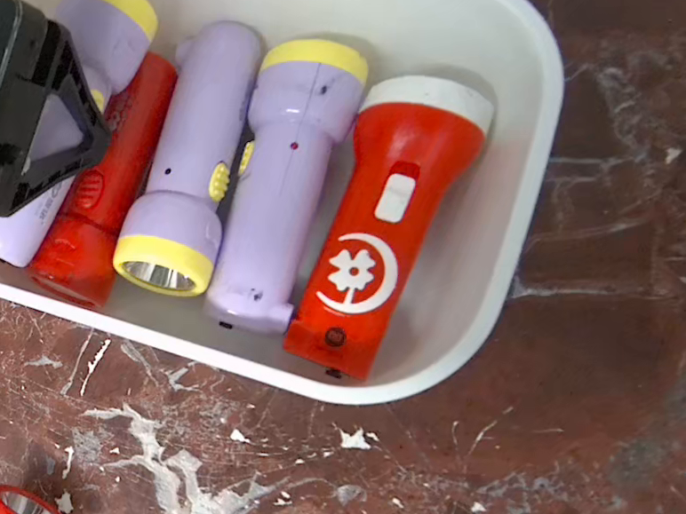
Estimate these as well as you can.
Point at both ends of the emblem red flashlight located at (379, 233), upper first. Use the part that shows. (440, 78) and (325, 368)
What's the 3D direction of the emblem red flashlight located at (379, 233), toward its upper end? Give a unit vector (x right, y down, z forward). x=0.32, y=-0.93, z=0.15
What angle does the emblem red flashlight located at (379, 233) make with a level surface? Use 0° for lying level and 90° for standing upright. 8 deg
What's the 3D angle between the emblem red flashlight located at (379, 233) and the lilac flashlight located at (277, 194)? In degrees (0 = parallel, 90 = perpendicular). 5 deg
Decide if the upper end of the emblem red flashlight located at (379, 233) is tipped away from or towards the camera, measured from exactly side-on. Away
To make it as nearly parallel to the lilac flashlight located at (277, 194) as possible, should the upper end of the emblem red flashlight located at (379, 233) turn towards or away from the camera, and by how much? Turn it 4 deg away from the camera
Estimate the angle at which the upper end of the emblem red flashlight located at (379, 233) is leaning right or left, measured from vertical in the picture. 22 deg right
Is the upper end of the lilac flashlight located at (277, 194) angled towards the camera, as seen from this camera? Nope
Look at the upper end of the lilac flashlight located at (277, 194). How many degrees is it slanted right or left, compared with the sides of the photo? 17 deg right
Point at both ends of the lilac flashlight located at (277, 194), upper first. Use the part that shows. (324, 40) and (235, 329)
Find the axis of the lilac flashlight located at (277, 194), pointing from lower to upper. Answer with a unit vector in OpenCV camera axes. x=0.26, y=-0.94, z=0.21
